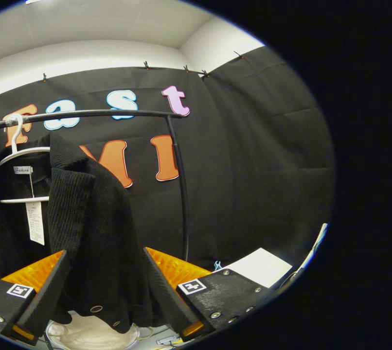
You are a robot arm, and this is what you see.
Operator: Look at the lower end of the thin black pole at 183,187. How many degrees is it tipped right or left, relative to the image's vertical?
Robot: 7 deg right
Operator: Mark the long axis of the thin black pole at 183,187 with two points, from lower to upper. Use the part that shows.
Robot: 184,261 and 167,115
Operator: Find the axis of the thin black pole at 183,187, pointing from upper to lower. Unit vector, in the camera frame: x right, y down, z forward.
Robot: [0.13, 0.99, 0.06]
